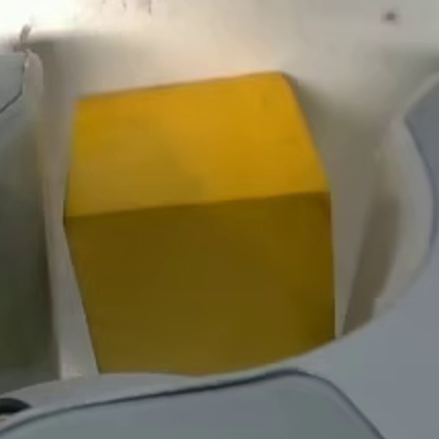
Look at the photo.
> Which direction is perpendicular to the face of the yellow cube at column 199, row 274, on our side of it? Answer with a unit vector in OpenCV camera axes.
x=0.08, y=0.53, z=-0.85
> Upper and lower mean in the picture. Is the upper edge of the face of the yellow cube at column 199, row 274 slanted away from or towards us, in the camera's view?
Towards.
